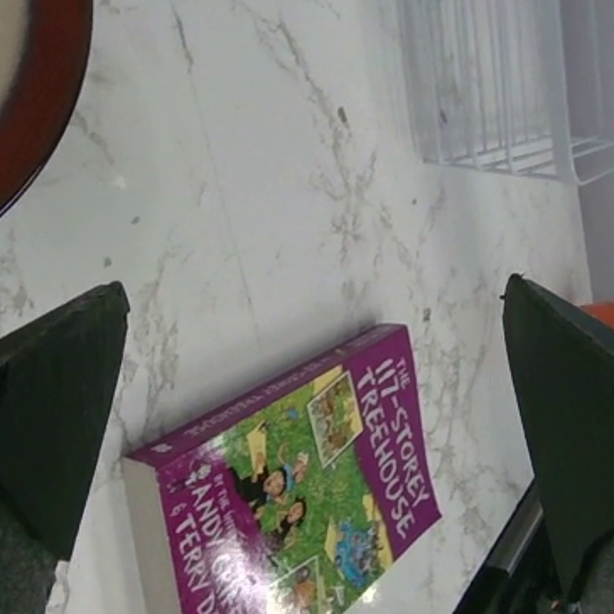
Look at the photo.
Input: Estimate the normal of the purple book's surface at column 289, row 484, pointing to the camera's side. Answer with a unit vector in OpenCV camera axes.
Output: (0.76, 0.04, -0.65)
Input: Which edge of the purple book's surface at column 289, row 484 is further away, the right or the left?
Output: Right
